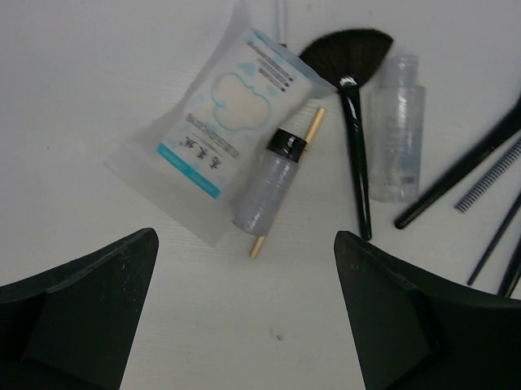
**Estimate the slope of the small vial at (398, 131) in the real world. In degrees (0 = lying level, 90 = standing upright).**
4°

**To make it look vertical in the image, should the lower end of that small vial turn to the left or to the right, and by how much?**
turn it to the right by 3°

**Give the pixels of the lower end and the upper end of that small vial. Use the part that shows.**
(393, 202) and (402, 53)

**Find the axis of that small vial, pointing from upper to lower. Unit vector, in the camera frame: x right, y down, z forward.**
[0.00, 0.99, 0.13]

